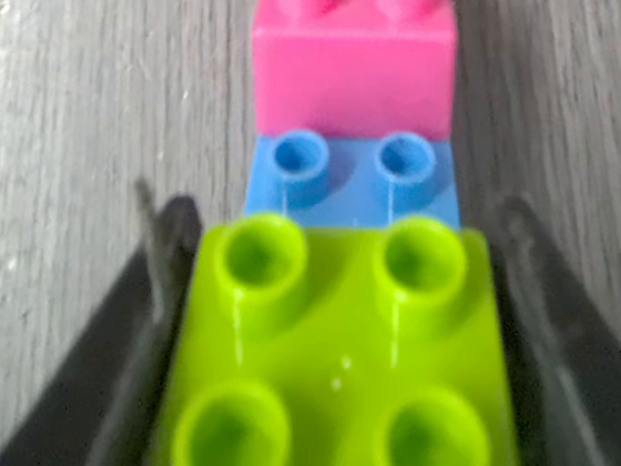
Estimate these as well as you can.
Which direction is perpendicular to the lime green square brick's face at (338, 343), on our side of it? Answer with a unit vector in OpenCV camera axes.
(-0.05, -0.55, -0.84)

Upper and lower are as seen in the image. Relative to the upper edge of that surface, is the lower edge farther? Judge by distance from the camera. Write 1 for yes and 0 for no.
0

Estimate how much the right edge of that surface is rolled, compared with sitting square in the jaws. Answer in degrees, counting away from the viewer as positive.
0

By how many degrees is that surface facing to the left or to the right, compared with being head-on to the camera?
Left by 2°.

